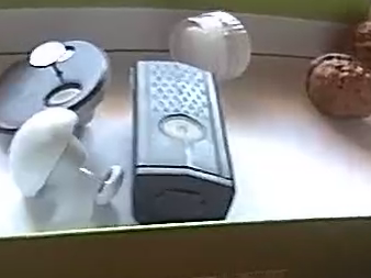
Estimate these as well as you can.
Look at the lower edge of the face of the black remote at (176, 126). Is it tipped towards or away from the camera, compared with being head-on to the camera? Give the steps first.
Normal (right, down, forward): (0.18, -0.82, -0.54)
Result: Towards.
